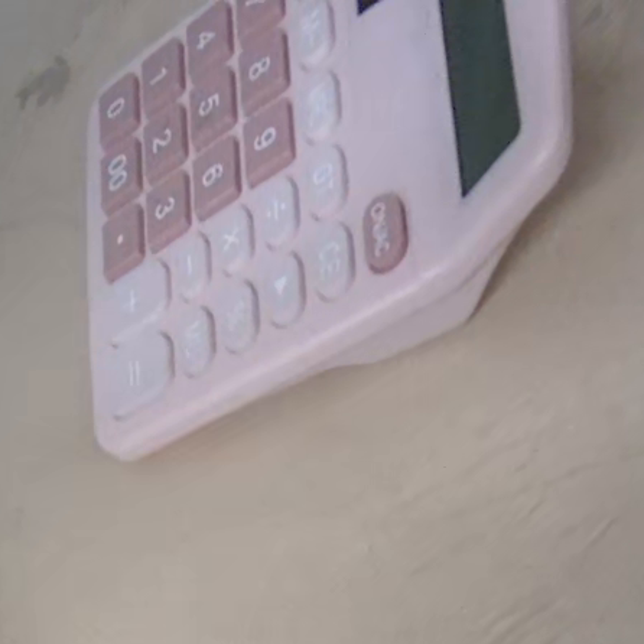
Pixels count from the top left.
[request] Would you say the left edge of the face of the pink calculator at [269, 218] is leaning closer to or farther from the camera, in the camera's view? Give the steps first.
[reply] Normal (right, down, forward): (-0.52, -0.49, -0.70)
Result: farther from the camera
